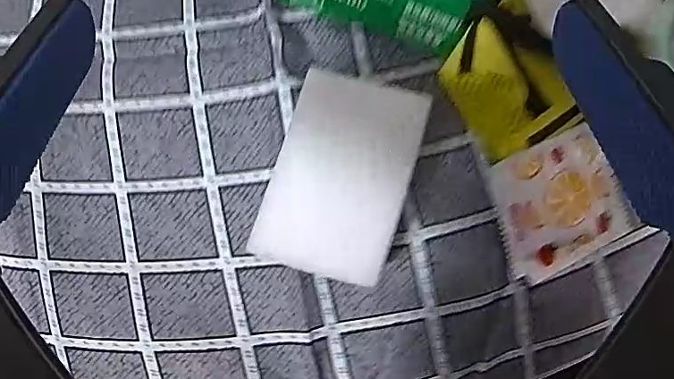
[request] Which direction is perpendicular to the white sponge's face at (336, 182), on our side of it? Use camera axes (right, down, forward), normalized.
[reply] [0.01, 0.02, -1.00]
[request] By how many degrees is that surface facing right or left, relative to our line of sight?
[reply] 0°
